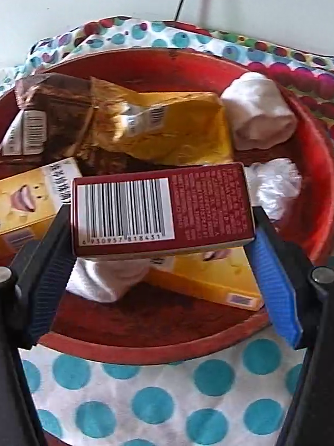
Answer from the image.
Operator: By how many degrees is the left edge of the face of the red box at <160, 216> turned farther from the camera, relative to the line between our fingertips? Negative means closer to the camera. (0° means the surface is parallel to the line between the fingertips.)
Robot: 1
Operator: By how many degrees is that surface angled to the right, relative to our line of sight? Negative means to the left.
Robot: 0
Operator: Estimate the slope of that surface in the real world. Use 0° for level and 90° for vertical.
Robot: 12 degrees
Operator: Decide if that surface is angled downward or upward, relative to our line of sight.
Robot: up
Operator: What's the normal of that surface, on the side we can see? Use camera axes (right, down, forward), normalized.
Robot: [0.02, -0.34, -0.94]
